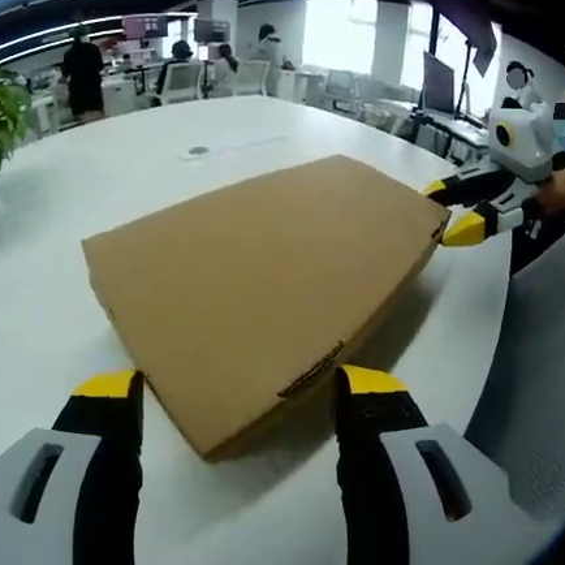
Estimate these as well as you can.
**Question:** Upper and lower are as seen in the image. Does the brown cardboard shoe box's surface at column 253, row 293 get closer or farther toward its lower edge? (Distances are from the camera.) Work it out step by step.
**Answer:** Normal (right, down, forward): [0.14, -0.66, -0.74]
Result: Closer

